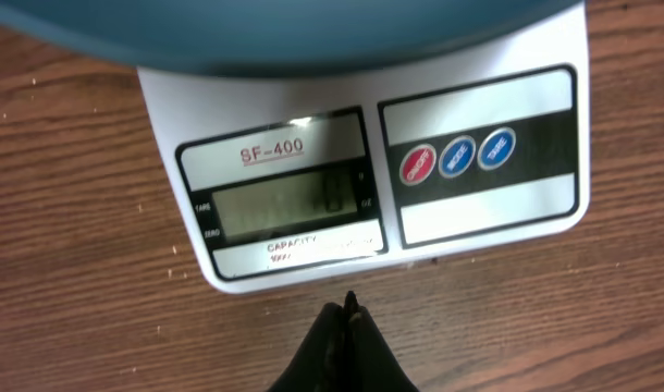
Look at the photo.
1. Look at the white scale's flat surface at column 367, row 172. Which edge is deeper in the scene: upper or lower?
lower
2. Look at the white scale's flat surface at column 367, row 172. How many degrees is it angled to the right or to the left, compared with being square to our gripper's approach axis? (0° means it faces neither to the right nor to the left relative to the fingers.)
right by 1°
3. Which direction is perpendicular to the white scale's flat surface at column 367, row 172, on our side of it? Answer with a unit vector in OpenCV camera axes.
x=-0.03, y=0.27, z=-0.96
